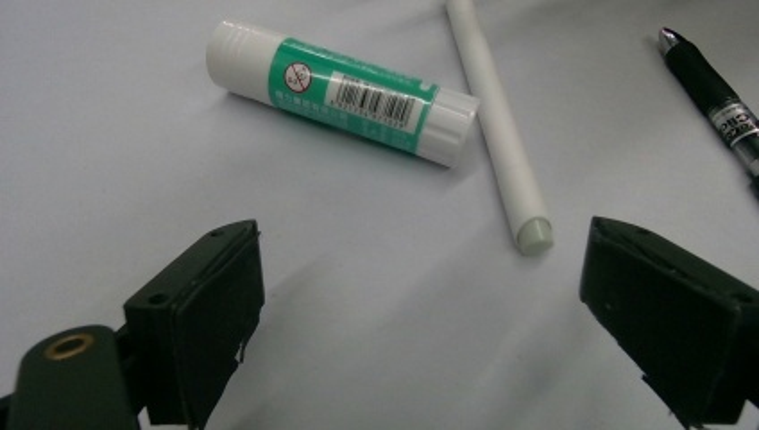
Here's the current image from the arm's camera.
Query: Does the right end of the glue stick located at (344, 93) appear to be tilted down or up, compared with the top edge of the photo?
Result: down
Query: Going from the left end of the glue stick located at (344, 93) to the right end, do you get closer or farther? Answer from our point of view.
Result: closer
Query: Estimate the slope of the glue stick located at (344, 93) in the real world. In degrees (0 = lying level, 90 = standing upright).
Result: 2 degrees
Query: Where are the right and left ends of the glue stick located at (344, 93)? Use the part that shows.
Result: (466, 138) and (207, 45)
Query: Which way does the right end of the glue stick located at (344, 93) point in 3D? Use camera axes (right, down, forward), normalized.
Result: x=0.92, y=0.37, z=-0.12
